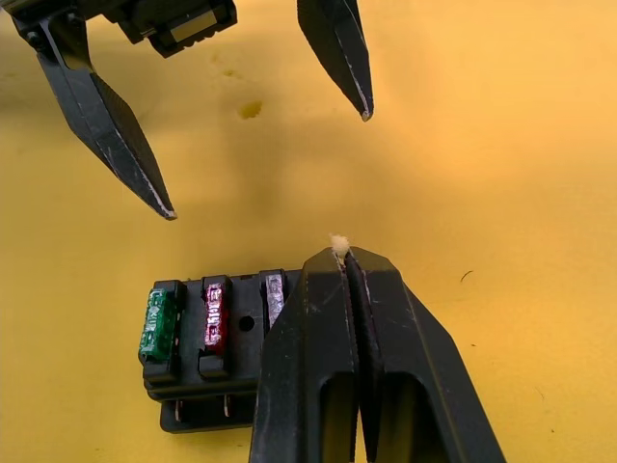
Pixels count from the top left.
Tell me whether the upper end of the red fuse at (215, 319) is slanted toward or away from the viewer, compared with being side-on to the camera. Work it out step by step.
Ends: upper (215, 283); lower (216, 355)
Axis, lower to upper (right, down, forward): [-0.16, -0.79, 0.59]
Result: away

